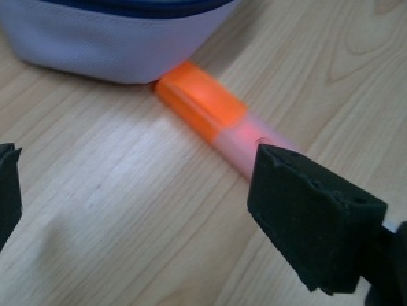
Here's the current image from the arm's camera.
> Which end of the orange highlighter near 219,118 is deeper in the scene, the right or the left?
left
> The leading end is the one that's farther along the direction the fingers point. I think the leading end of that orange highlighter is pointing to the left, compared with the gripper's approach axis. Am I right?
yes
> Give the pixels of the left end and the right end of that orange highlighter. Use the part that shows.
169,69 and 272,170
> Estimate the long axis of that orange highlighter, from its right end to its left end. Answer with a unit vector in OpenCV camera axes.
(-0.67, -0.73, 0.16)
